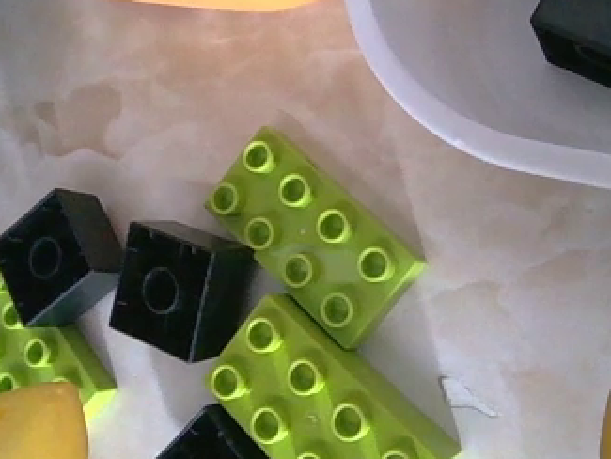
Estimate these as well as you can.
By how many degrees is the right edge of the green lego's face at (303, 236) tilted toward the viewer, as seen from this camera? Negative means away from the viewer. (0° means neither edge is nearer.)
25

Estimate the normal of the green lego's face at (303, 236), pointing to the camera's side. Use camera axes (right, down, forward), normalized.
x=-0.42, y=-0.11, z=-0.90

